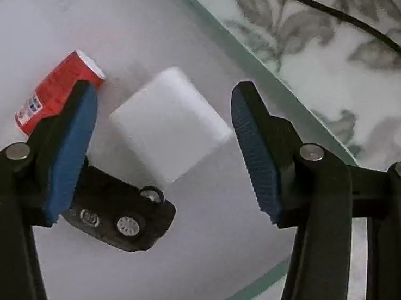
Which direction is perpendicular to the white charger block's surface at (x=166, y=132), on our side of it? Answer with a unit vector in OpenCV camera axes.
(-0.05, 0.10, -0.99)
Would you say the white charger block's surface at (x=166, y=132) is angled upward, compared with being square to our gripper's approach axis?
Yes
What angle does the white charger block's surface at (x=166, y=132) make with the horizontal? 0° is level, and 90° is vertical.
4°
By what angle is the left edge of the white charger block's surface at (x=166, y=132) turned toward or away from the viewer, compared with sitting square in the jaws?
10° away from the viewer
